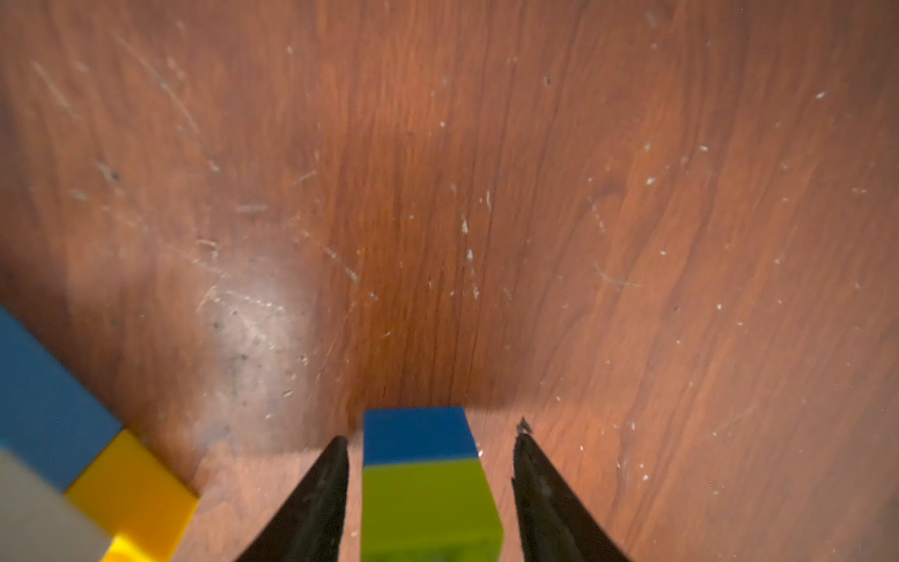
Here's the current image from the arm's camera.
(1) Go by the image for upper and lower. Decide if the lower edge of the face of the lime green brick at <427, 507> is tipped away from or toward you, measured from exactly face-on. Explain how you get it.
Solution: Normal (right, down, forward): x=0.08, y=-0.94, z=-0.34
Result: Toward
